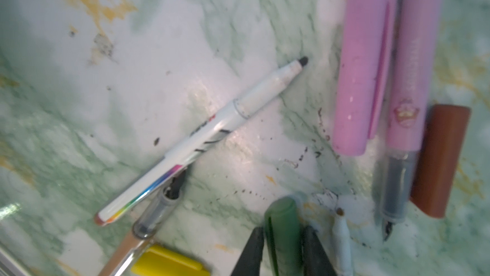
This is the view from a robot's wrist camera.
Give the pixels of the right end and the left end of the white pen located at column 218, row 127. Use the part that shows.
column 307, row 57 and column 97, row 224
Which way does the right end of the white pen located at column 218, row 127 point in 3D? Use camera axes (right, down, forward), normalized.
[0.76, -0.54, -0.37]
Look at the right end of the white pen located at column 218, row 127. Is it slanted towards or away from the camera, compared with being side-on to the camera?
Towards.
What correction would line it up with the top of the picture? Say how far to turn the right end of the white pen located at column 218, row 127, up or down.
Turn it 38 deg down.
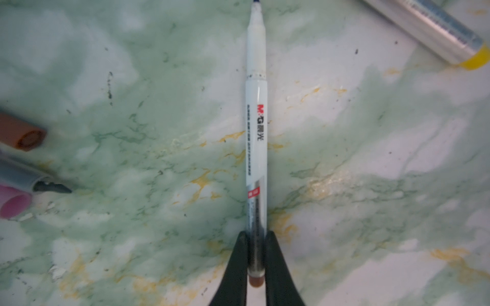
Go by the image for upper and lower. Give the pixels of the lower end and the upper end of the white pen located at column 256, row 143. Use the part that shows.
column 258, row 286 and column 255, row 0
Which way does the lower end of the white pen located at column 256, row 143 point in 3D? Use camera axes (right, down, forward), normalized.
[0.02, 0.98, 0.19]
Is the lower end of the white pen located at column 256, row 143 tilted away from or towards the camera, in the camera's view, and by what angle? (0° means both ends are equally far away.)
13 deg away.
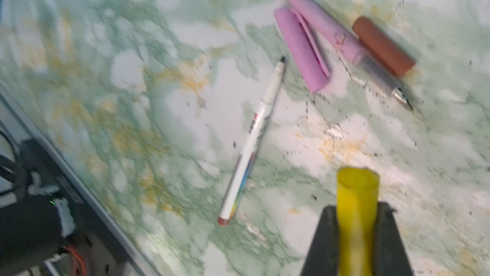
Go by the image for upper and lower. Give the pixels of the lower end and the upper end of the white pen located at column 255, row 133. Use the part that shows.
column 221, row 225 and column 284, row 56
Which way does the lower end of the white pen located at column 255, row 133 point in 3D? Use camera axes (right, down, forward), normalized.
[-0.29, 0.81, 0.52]
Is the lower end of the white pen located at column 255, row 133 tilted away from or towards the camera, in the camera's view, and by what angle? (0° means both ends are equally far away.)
32 deg away.
